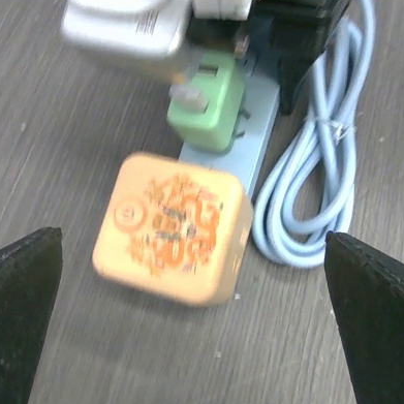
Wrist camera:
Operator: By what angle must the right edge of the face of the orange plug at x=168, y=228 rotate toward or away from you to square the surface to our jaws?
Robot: turn it 10 degrees away from me
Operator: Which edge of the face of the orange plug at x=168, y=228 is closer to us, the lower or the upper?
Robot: lower
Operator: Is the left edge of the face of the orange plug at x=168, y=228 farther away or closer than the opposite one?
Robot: farther away
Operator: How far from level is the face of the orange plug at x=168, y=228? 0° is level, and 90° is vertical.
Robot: 12 degrees
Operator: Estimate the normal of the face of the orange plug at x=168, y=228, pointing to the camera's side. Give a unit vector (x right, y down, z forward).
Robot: (-0.16, -0.19, -0.97)
